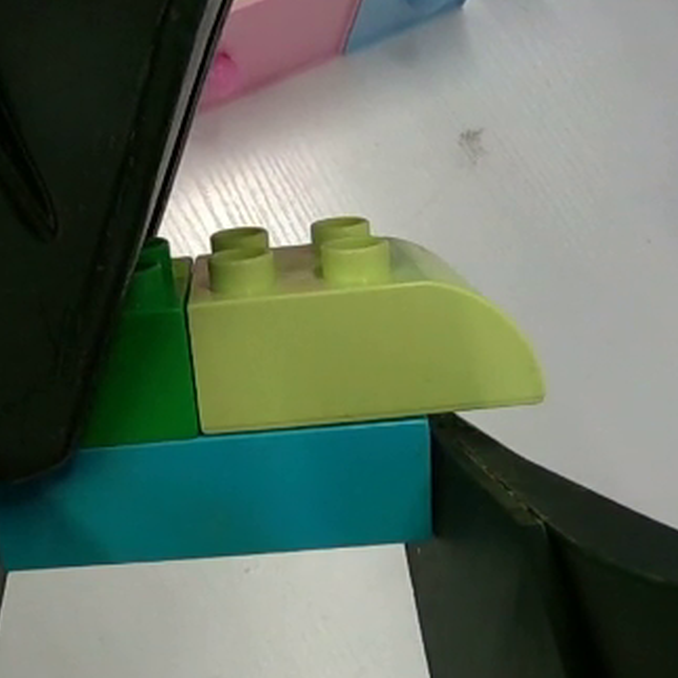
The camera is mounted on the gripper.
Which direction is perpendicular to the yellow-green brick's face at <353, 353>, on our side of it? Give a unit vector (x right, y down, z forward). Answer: x=0.15, y=0.25, z=-0.96
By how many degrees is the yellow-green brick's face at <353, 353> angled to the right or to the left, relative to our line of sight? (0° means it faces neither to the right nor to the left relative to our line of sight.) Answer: 10 deg right
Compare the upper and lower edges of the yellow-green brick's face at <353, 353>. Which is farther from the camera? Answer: Lower
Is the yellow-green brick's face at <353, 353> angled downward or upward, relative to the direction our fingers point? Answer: Up
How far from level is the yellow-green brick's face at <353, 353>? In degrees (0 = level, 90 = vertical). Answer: 30 deg
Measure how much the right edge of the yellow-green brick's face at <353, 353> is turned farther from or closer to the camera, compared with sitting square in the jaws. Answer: 1 deg farther
